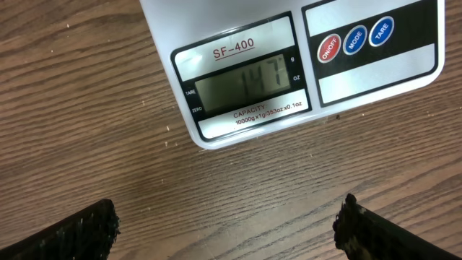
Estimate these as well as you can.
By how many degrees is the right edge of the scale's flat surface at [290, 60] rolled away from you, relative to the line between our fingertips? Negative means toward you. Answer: 1
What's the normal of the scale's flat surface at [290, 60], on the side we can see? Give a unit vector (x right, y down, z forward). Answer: (0.02, 0.32, -0.95)
